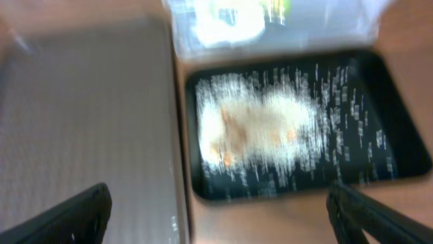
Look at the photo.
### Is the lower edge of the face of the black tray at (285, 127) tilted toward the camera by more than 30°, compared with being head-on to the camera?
no

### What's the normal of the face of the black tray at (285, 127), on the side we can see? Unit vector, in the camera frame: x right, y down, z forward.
x=-0.06, y=-0.34, z=-0.94

